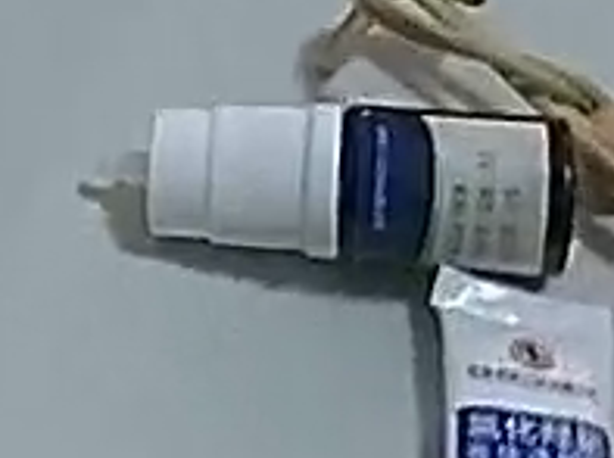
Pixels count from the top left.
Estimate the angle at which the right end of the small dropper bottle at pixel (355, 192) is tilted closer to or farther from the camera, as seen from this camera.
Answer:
closer by 3 degrees
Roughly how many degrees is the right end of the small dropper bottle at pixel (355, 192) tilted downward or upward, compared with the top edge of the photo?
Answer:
down by 5 degrees
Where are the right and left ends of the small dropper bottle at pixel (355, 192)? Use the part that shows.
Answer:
(574, 213) and (135, 174)
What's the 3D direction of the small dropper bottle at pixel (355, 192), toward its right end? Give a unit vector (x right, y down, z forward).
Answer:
x=0.99, y=0.08, z=-0.07
